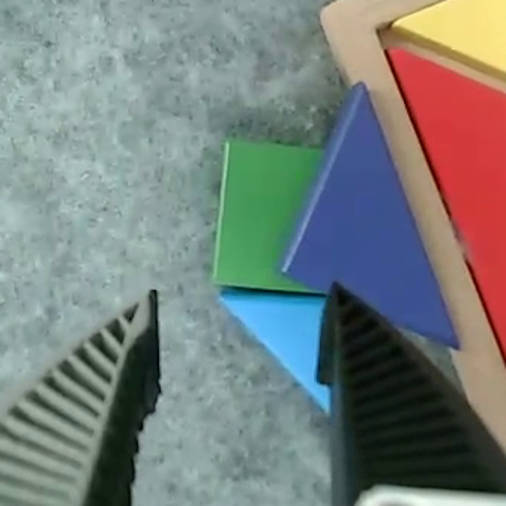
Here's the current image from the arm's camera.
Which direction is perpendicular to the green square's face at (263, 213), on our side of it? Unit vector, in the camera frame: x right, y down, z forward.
[0.12, -0.05, -0.99]

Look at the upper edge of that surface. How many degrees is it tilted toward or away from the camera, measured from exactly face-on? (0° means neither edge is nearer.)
away from the camera by 6 degrees

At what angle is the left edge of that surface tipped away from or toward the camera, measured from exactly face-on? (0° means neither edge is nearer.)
toward the camera by 8 degrees

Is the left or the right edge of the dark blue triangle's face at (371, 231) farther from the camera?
the right edge

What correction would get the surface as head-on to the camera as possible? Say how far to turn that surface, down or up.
turn it up by 1 degree

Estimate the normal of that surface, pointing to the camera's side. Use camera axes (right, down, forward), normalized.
[0.14, 0.04, -0.99]

